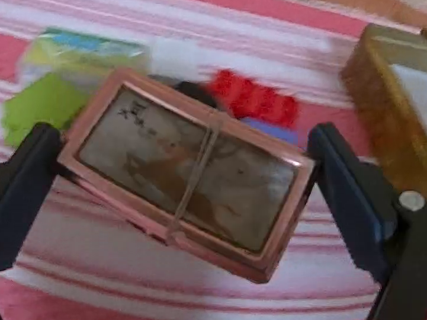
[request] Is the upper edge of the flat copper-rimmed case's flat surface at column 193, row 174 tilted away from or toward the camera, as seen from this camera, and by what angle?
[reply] away from the camera by 13 degrees
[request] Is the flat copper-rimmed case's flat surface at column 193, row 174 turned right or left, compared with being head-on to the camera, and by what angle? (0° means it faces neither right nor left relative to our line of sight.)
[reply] right by 3 degrees
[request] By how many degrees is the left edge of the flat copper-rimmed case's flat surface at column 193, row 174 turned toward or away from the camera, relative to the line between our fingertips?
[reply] 0 degrees
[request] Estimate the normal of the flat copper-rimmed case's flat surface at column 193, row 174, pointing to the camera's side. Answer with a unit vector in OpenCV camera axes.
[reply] (0.10, -0.27, -0.96)
